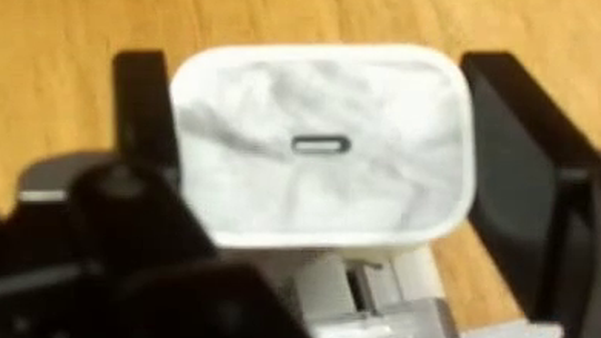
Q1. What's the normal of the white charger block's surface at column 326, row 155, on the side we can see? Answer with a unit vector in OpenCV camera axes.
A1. (0.08, -0.19, -0.98)

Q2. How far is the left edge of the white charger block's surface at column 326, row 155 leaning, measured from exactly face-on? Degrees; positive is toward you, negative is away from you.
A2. 6

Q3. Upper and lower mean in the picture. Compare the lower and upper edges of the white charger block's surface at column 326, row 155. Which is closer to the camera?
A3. Lower

